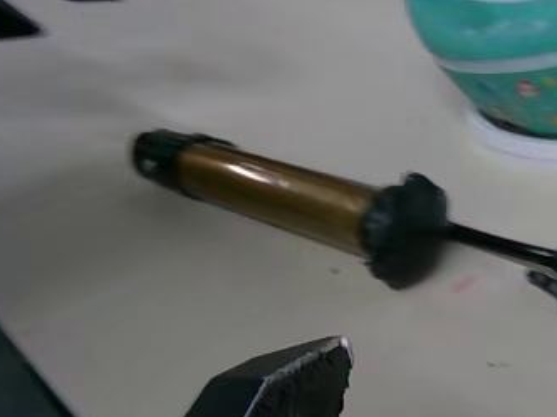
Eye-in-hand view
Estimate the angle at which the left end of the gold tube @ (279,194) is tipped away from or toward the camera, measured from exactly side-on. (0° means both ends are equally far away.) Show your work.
Ends: left (178,162); right (372,224)
Axis, right to left (right, down, forward): x=-0.61, y=-0.20, z=0.76
Result: 51° away
